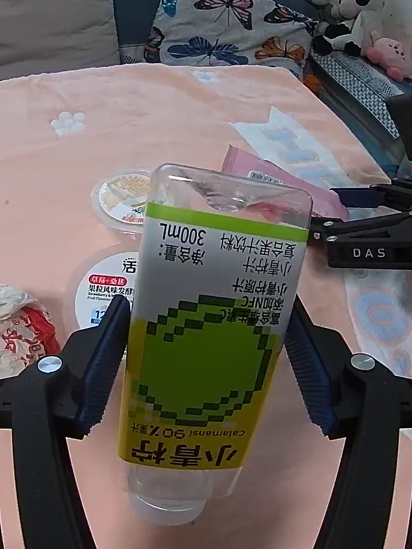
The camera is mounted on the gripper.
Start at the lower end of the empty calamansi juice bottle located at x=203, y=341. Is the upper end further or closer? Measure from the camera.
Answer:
Closer.
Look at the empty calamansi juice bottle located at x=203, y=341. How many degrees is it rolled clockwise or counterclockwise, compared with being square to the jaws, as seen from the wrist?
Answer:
CW by 9°.
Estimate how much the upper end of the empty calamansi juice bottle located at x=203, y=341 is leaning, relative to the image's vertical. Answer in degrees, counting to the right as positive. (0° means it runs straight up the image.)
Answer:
11
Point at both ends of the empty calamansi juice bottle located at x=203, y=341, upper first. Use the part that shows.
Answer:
x=232, y=173 and x=169, y=504
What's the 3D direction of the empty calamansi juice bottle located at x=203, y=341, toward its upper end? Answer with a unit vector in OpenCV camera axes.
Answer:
(0.16, -0.95, -0.27)
